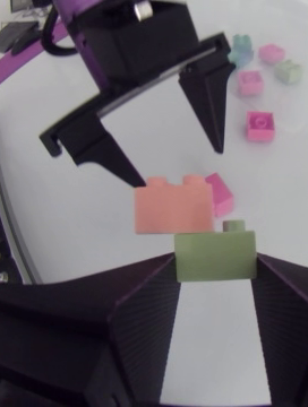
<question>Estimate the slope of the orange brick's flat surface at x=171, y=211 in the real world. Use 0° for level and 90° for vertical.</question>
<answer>21°</answer>
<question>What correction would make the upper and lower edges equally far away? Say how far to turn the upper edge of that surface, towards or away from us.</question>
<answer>turn it towards us by 4°</answer>
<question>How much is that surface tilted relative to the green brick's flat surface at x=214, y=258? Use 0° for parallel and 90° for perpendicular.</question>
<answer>6°</answer>
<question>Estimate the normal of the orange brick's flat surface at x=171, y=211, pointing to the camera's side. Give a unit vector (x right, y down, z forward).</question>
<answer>(-0.20, -0.10, -0.98)</answer>
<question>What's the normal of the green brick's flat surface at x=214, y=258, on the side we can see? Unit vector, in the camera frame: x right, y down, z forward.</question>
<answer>(-0.30, -0.07, -0.95)</answer>
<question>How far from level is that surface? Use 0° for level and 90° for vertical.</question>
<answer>22°</answer>
